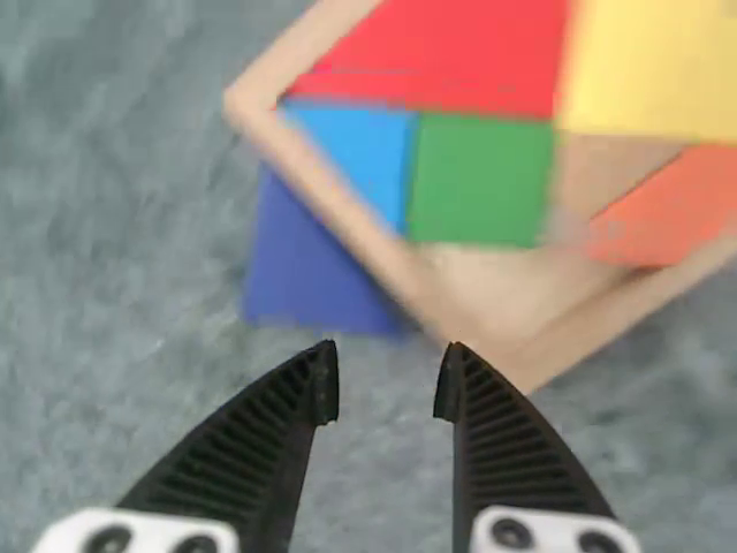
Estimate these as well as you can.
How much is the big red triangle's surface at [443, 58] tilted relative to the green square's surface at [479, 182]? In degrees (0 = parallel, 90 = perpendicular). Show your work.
Normal (right, down, forward): [0.03, 0.31, -0.95]
Other normal: [0.05, 0.32, -0.95]
Result: 1 deg.
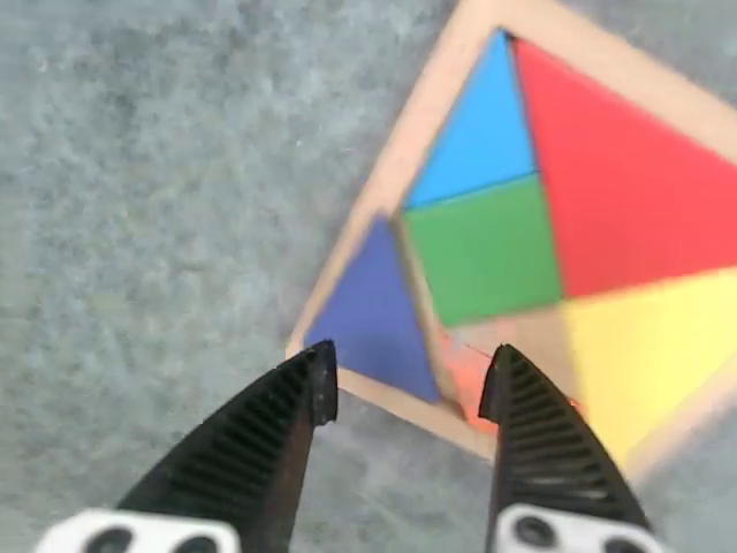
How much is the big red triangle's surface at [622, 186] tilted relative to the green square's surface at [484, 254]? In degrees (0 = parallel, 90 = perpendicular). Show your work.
Normal (right, down, forward): [-0.08, 0.47, -0.88]
Other normal: [-0.07, 0.48, -0.88]
Result: 1 deg.
